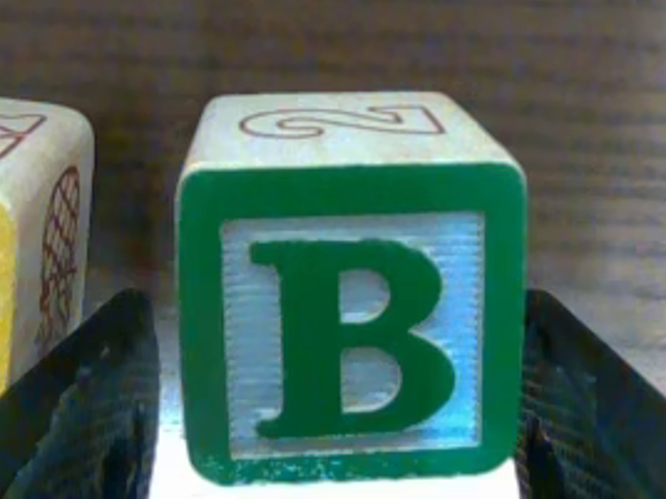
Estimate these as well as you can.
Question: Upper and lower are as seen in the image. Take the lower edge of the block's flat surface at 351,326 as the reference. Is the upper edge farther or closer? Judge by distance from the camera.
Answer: closer

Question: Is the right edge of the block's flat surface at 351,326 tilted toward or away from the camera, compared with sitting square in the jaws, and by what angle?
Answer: 3° away

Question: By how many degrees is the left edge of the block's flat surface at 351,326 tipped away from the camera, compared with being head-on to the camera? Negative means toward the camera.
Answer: -5

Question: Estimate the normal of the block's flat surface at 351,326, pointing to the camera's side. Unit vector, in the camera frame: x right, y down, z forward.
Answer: [0.06, 0.35, -0.94]

